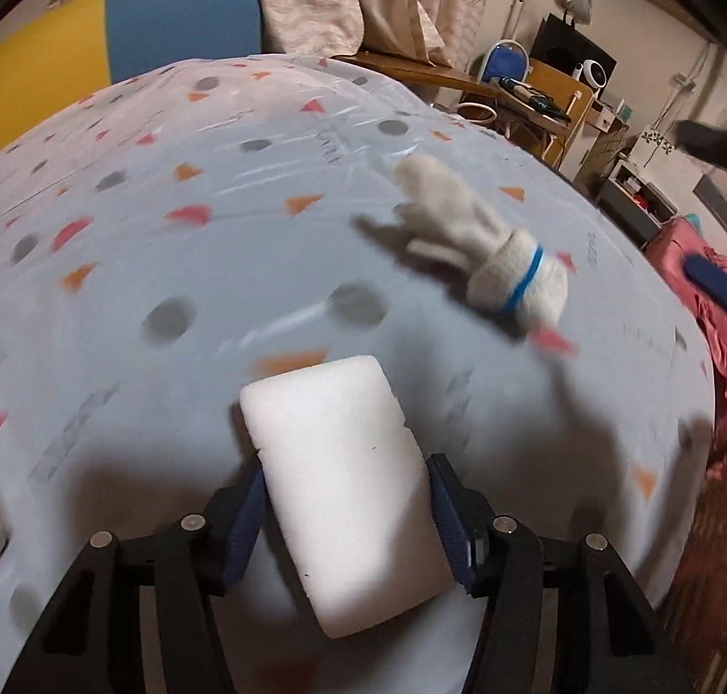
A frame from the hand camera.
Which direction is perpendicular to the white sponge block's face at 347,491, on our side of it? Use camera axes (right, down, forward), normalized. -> [0.17, -0.53, -0.83]
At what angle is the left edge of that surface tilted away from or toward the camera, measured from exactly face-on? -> 7° toward the camera
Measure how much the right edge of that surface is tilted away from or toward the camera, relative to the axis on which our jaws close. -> 6° away from the camera
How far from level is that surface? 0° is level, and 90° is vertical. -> 1°
